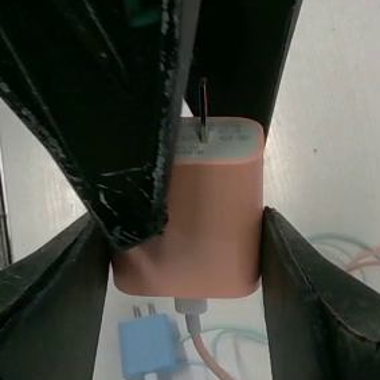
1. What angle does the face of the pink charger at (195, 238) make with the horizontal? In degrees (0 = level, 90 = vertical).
33°
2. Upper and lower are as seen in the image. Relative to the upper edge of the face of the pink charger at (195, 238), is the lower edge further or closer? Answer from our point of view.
further
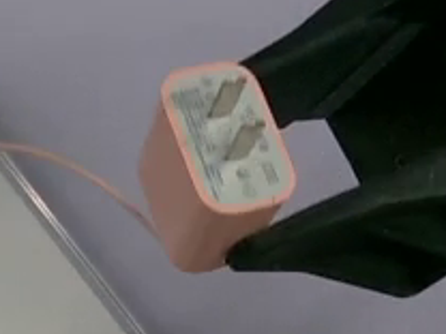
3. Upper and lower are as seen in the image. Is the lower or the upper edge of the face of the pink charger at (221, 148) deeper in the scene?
the upper edge
